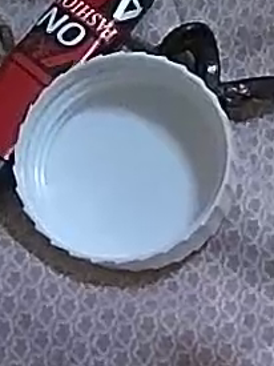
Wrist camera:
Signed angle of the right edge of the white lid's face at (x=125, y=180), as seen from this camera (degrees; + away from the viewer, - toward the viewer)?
-1
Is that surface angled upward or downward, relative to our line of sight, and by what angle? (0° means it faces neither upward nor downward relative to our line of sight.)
Upward by 14 degrees
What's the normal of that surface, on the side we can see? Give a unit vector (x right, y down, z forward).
(-0.01, -0.25, -0.97)
